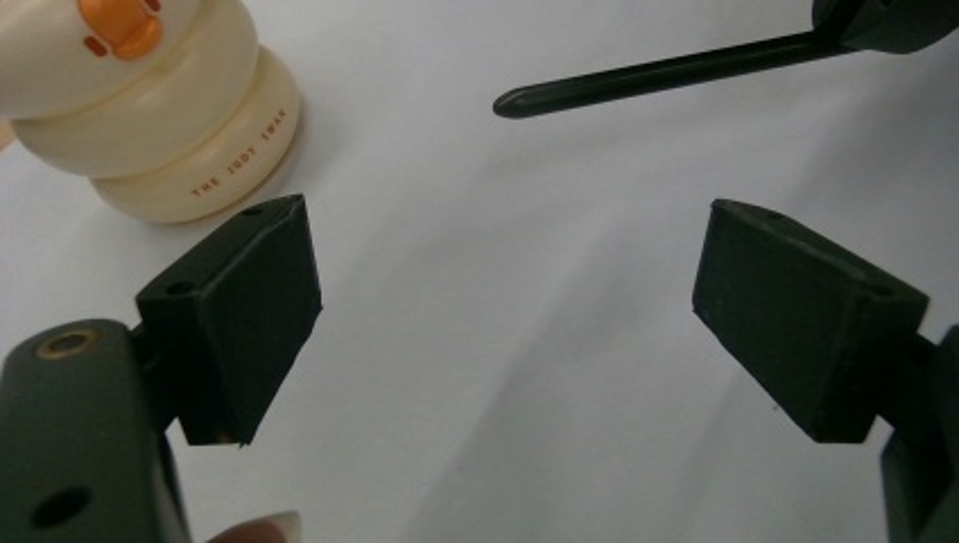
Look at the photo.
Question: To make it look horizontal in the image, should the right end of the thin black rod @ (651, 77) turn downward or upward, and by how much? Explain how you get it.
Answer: Ends: right (852, 36); left (494, 109)
Result: Turn it 12° down

